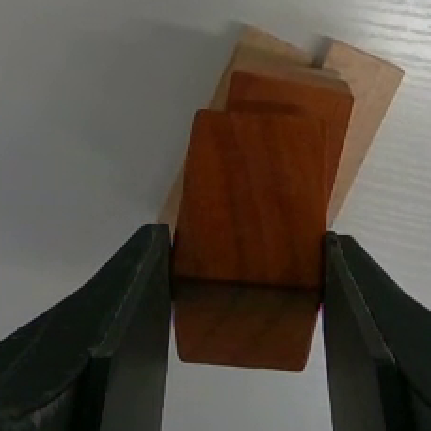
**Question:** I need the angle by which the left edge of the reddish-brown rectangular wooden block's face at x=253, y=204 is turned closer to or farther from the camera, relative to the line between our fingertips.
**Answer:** 0 deg

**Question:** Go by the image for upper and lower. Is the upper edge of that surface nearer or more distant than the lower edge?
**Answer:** More distant

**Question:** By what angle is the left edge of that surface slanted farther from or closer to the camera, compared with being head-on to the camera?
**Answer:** 0 deg

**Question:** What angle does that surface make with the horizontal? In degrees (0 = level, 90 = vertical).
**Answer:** 34 deg

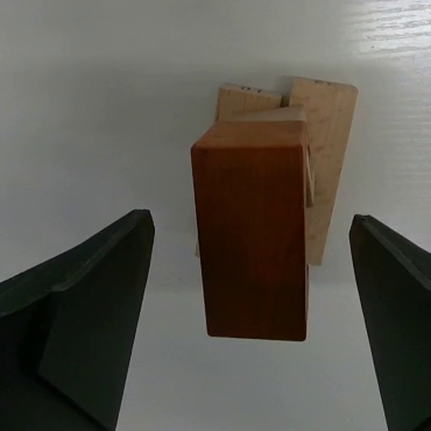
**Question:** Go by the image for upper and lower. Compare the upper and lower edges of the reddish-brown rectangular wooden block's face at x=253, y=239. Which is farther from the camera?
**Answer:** Lower

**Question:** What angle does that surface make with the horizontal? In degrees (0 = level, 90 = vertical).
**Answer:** 2 deg

